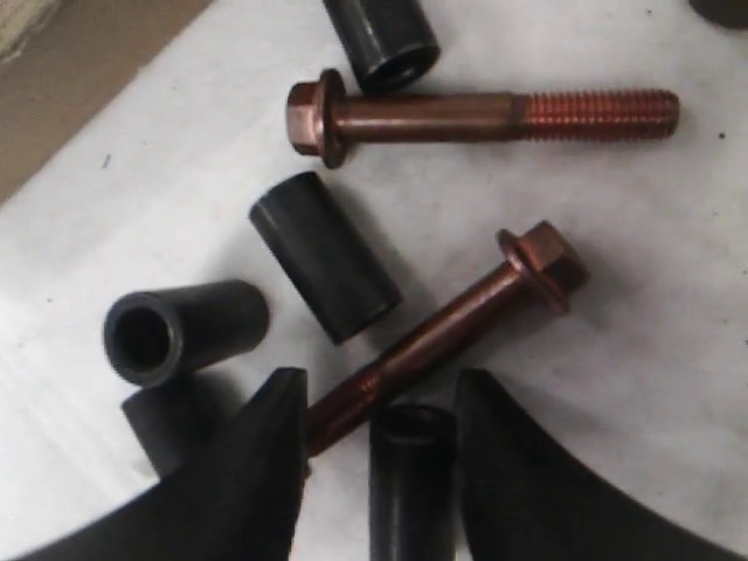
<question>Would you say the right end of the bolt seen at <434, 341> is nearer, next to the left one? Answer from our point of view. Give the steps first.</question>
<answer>Ends: right <569, 242>; left <300, 440>
Axis, left to right (right, down, forward): x=0.72, y=-0.59, z=-0.35
Result: yes</answer>
